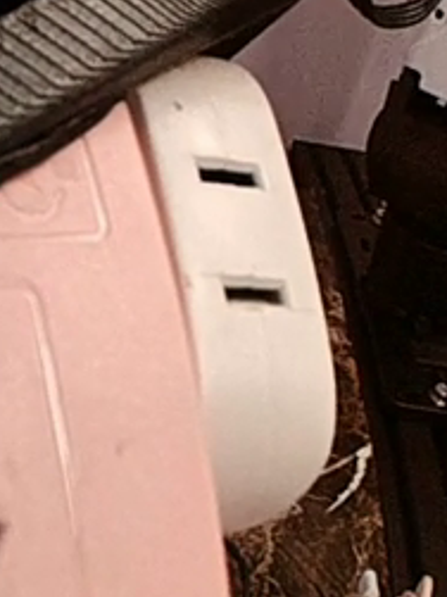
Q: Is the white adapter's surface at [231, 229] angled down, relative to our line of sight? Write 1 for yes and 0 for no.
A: 0
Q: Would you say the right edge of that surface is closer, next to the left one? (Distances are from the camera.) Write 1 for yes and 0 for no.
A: 0
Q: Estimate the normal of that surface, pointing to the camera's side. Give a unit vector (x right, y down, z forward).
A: [0.50, -0.30, -0.81]
